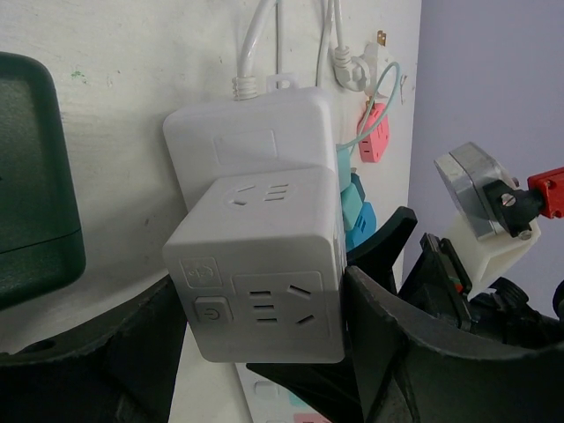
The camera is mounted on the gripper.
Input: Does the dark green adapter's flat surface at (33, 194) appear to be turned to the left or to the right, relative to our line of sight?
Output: Right.
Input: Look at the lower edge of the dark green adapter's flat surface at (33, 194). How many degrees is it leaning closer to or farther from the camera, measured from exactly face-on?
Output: 4° farther.
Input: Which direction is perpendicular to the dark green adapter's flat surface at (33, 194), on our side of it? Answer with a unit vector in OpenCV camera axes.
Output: x=0.87, y=0.10, z=-0.47
